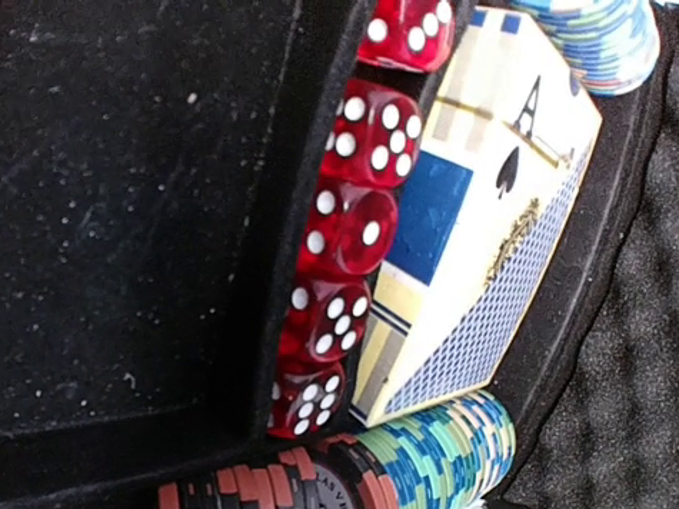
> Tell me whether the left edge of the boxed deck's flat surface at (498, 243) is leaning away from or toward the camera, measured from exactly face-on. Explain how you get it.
Normal (right, down, forward): [0.66, 0.41, -0.63]
Result: toward
